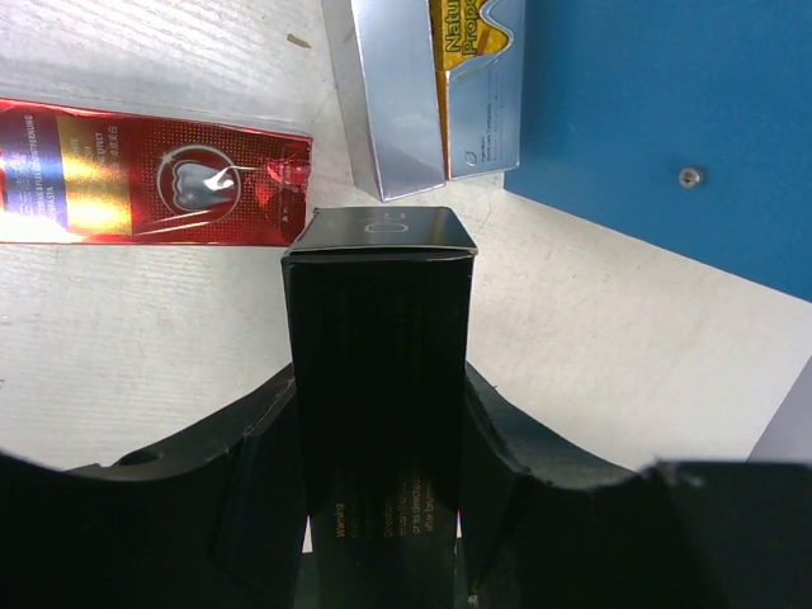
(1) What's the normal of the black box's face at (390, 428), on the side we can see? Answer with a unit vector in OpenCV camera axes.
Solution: (0.12, 0.38, -0.92)
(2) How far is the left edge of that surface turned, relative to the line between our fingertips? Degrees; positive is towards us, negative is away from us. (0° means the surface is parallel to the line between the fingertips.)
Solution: 8
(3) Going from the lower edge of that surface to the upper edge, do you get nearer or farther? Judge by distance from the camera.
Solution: Nearer.
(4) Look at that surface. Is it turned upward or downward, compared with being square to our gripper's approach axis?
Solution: Up.
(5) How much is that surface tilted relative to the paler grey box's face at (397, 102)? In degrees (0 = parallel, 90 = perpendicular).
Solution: 16°.
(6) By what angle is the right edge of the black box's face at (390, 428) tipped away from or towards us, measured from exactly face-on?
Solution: 7° away.
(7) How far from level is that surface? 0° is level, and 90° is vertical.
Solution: 18°.
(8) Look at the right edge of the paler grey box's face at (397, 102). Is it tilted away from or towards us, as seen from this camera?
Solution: Away.
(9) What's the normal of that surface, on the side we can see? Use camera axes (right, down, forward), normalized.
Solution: (0.39, 0.40, -0.83)
